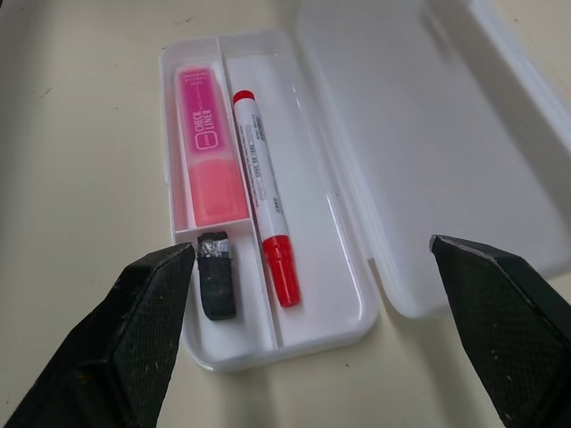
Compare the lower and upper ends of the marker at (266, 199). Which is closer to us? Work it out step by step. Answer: Ends: lower (291, 306); upper (241, 90)
Axis, upper to lower (right, down, forward): [0.22, 0.90, -0.38]
Result: the lower end
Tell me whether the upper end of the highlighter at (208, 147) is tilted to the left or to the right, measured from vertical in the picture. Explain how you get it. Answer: Ends: upper (193, 66); lower (221, 222)
Result: to the left
